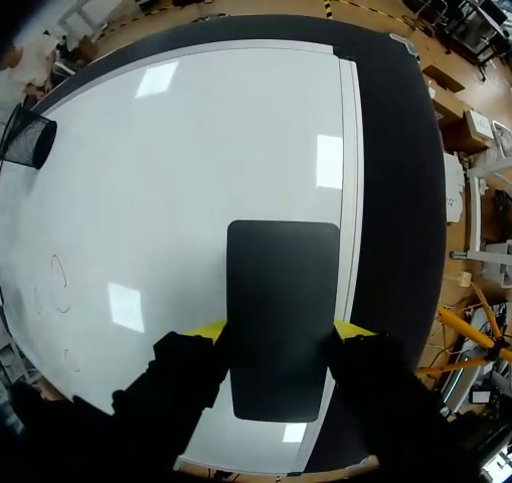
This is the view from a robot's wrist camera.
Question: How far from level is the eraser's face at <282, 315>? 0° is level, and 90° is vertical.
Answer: 5°

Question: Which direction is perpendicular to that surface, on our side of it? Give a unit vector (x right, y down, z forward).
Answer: x=-0.12, y=-0.04, z=-0.99

